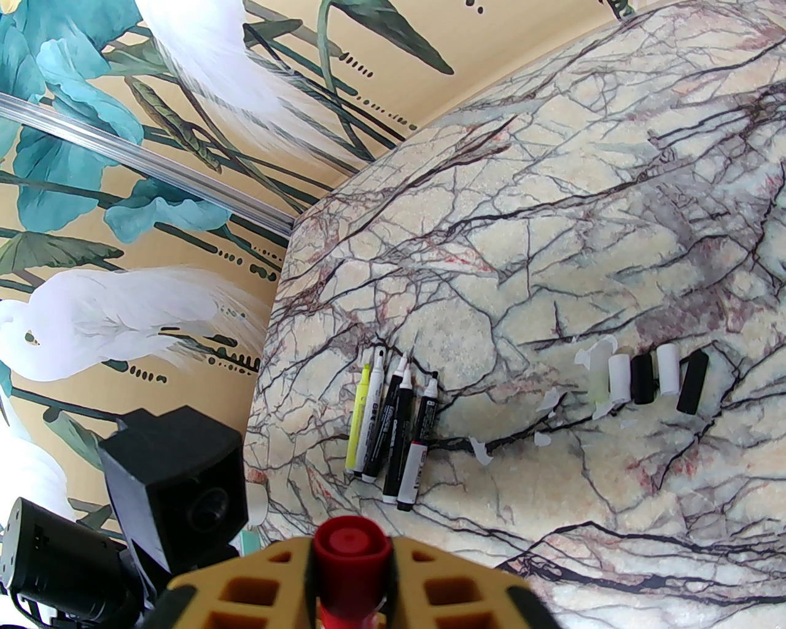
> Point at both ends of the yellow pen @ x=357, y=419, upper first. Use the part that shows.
x=366, y=364 and x=347, y=473
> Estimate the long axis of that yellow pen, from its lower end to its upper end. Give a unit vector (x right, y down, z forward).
(0.13, -0.92, 0.37)
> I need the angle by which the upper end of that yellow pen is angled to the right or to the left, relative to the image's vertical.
10 degrees right
